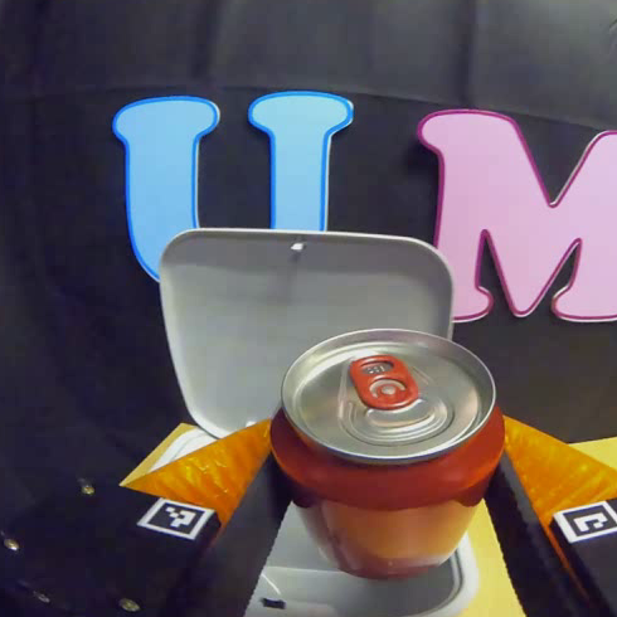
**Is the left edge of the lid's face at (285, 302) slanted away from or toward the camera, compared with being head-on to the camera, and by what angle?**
Away by 8 degrees.

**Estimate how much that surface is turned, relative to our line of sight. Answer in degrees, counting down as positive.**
24

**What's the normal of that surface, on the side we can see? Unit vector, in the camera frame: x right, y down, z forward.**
[-0.07, 0.42, -0.90]

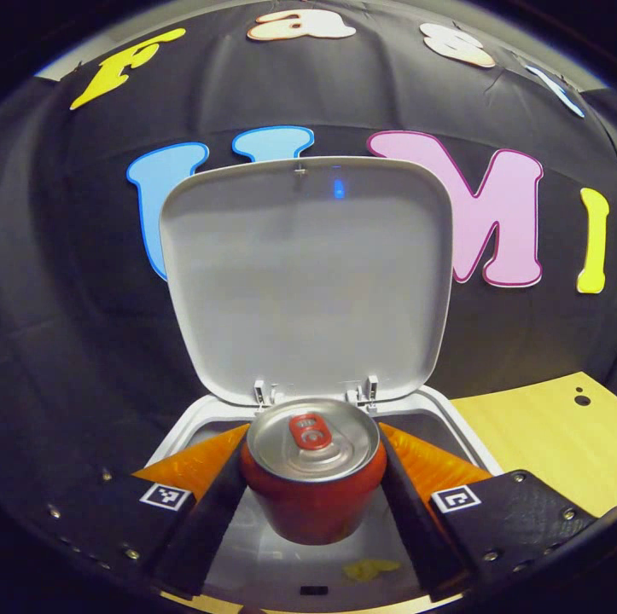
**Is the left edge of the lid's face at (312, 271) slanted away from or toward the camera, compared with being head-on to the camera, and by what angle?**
Toward by 3 degrees.

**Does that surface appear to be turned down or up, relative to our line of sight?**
Down.

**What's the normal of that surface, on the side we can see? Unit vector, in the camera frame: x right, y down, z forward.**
[0.04, 0.35, -0.93]

